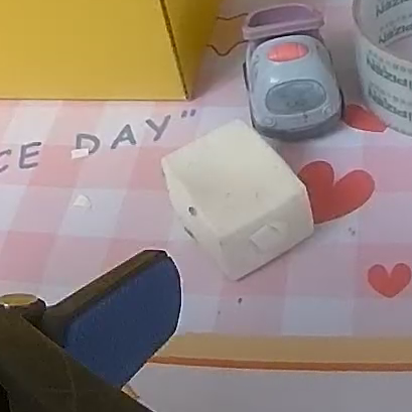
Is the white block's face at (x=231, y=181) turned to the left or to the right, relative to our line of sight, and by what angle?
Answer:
14 deg to the left
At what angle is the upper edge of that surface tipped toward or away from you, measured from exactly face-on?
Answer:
40 deg away from me
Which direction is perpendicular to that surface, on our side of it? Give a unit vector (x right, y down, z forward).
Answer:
x=-0.22, y=-0.61, z=-0.76
